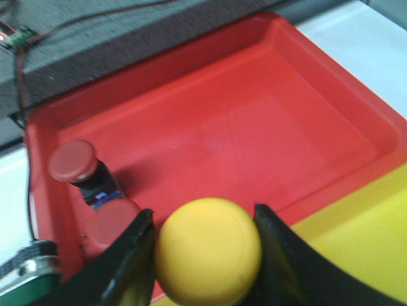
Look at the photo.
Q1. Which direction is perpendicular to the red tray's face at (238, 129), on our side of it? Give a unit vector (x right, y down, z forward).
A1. [-0.16, -0.55, -0.82]

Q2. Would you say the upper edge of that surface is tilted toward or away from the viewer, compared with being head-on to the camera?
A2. away

